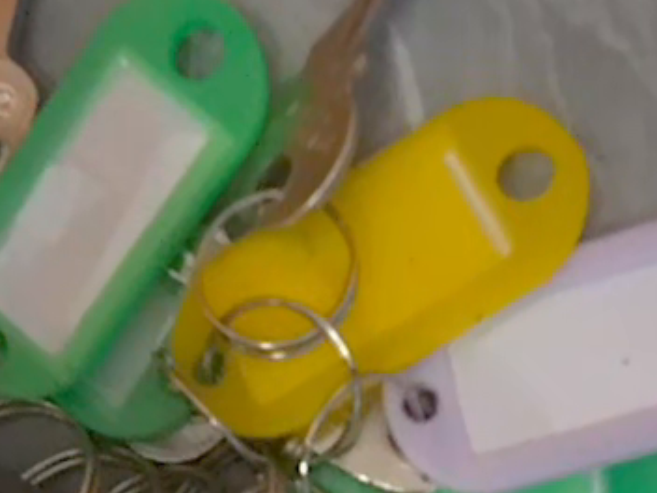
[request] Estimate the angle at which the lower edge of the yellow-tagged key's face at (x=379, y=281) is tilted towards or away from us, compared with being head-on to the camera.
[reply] 13 degrees towards us
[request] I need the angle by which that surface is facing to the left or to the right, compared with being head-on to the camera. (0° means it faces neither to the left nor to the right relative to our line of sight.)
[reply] 6 degrees to the left
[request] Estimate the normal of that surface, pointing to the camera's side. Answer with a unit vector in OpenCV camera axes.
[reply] (-0.15, -0.24, -0.96)
